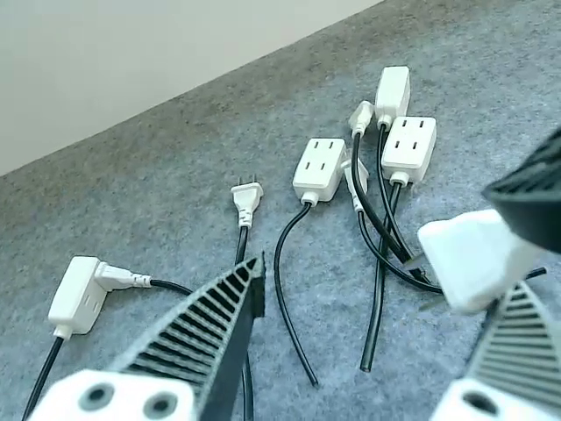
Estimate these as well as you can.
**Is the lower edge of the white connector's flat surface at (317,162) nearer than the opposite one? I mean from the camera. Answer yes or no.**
Yes.

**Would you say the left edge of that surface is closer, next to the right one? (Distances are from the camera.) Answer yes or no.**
No.

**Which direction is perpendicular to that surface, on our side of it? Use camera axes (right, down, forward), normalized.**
x=-0.29, y=-0.60, z=-0.74

